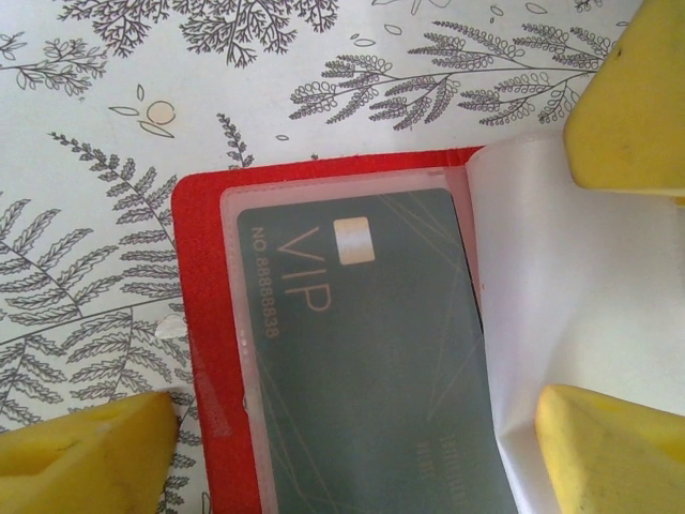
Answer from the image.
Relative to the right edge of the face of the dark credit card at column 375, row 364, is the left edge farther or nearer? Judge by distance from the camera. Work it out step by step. Normal (right, down, forward): x=0.16, y=-0.21, z=-0.97
Result: Nearer.
